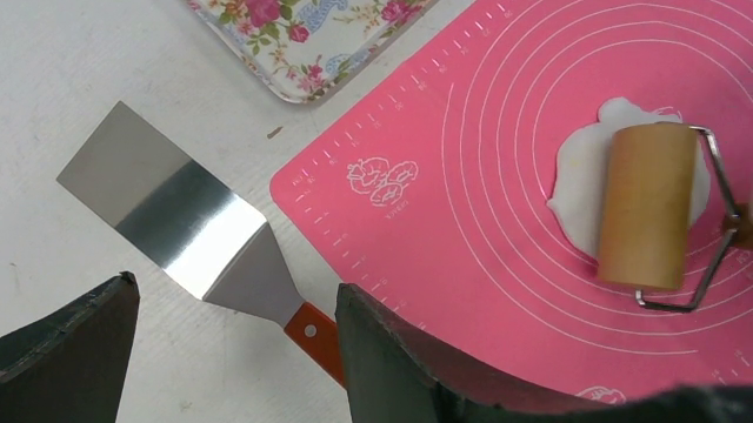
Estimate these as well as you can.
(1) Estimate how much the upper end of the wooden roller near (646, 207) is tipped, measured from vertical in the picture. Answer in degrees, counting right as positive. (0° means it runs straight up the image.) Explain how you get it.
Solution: Ends: upper (653, 124); lower (639, 288)
Result: 5
